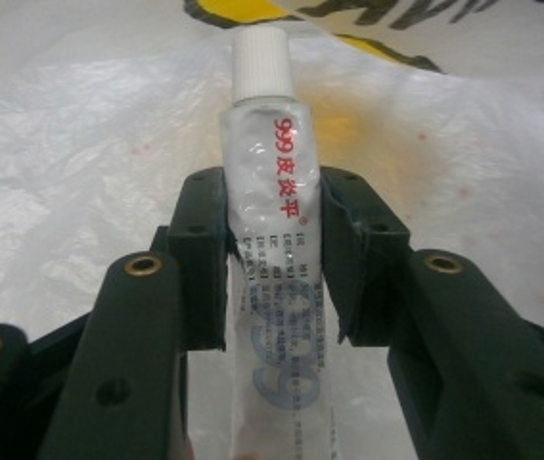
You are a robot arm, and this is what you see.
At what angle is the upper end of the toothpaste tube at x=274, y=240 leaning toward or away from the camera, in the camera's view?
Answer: 4 degrees toward
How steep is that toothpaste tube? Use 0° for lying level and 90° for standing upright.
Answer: 38 degrees
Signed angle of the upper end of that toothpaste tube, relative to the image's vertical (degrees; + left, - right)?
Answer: 3
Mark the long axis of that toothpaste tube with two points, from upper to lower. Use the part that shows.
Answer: x=265, y=26 and x=284, y=459
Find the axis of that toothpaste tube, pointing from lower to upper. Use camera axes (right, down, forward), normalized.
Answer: [-0.05, -1.00, -0.03]
